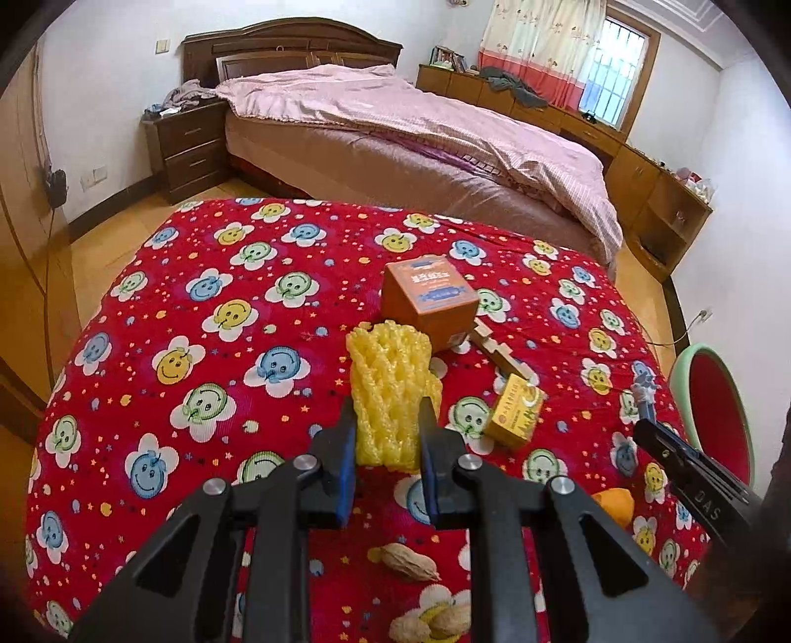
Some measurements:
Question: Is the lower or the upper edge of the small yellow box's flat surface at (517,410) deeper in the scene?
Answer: upper

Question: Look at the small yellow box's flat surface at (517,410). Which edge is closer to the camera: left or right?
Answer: left

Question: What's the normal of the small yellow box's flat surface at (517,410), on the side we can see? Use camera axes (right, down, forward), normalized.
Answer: [0.15, -0.68, -0.72]

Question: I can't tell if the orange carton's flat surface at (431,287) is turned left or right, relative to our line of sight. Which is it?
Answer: right

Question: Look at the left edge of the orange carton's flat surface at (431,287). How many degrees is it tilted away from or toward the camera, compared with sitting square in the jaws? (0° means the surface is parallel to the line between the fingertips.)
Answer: toward by 6°

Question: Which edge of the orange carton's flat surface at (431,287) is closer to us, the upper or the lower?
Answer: lower

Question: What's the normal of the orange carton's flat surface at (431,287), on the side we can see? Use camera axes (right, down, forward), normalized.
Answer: [0.12, -0.66, -0.74]

